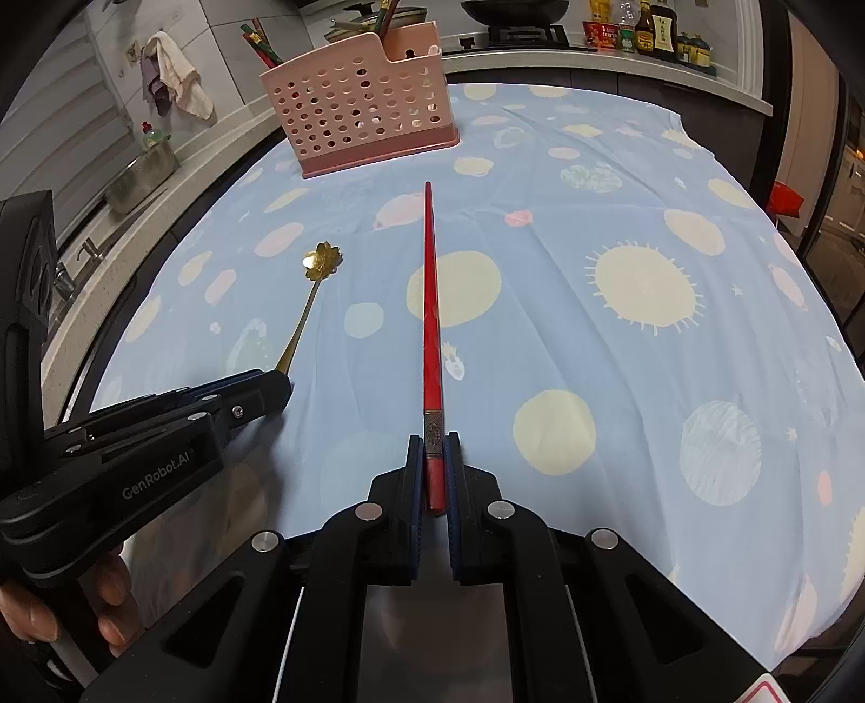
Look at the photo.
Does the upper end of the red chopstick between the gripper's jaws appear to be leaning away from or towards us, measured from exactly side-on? away
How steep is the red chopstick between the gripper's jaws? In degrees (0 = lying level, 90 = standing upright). 2°
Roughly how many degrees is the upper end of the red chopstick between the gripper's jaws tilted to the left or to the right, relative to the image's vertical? 1° left
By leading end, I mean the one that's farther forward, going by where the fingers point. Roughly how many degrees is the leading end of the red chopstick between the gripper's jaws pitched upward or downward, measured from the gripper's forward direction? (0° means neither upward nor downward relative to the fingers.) 40° up
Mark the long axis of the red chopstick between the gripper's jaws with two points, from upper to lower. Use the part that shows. (428, 181) and (435, 514)
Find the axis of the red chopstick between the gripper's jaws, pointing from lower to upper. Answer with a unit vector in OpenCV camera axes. x=-0.02, y=-0.80, z=0.60
